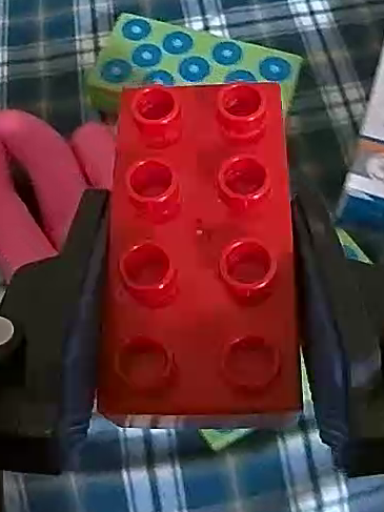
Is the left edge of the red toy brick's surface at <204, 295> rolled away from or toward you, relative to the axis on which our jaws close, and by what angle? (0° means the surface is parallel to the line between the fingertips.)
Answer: Away from me by 3 deg
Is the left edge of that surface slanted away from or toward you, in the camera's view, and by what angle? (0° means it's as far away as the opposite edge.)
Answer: Away from me by 2 deg
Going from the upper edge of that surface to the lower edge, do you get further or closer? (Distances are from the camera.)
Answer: Closer
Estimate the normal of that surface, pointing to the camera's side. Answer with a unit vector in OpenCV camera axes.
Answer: [-0.05, -0.33, -0.94]
